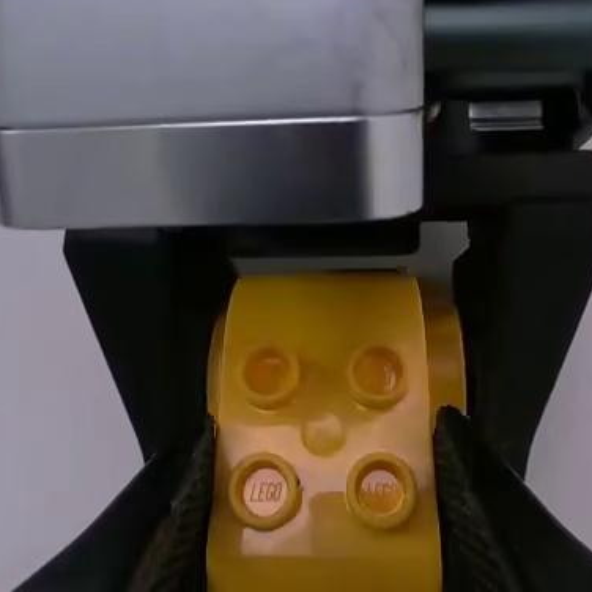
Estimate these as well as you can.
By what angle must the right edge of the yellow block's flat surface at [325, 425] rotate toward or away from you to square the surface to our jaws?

Turn it 4° away from me.

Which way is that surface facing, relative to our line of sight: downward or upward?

Upward.

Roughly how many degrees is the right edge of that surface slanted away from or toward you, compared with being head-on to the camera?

5° toward me.

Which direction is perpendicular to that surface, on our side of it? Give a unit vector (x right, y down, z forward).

x=-0.12, y=-0.40, z=-0.91

